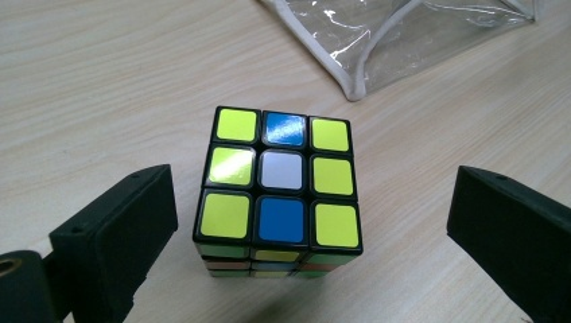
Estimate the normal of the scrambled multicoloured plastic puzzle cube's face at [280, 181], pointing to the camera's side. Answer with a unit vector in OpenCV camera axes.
(0.12, -0.49, -0.86)
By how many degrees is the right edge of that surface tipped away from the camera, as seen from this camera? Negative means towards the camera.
7
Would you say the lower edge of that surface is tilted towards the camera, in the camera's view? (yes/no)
Yes.
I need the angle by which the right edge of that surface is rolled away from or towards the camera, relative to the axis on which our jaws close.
7 degrees away.
